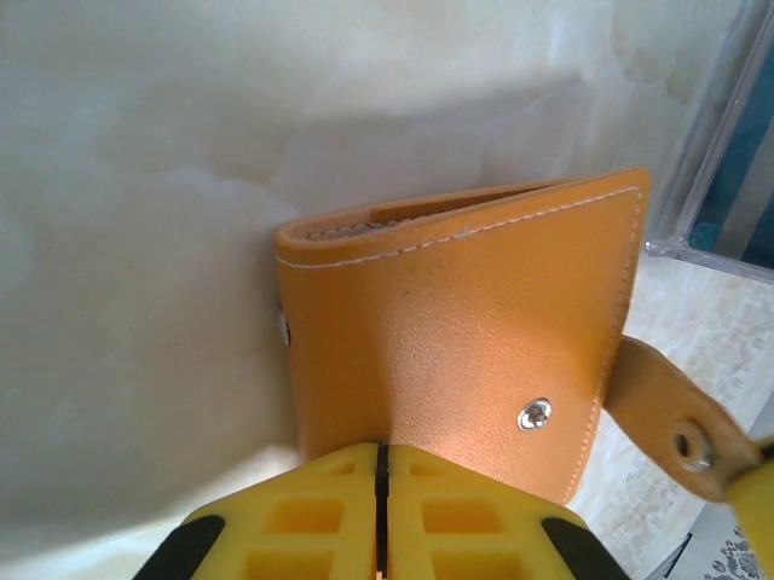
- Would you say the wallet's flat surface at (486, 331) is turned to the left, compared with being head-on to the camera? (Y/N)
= N
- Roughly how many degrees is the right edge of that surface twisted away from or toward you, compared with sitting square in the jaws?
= 28 degrees away
